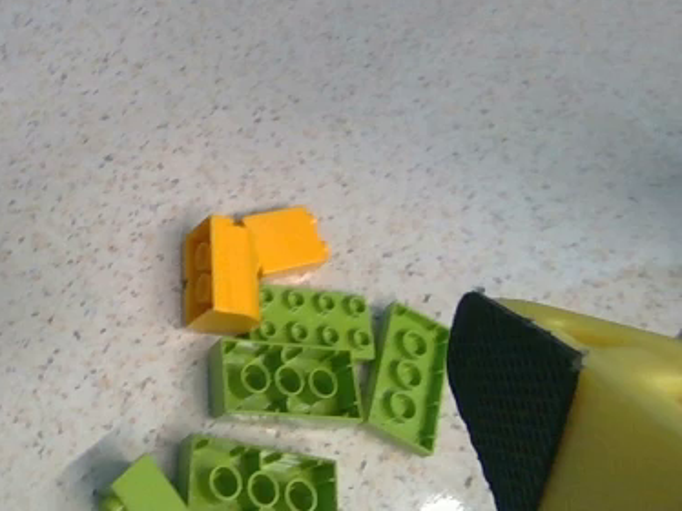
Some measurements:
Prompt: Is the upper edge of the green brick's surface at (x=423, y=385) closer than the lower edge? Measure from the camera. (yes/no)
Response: No.

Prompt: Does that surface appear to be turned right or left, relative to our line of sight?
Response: Right.

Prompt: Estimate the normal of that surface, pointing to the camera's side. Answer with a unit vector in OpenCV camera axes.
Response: [0.39, -0.43, -0.82]

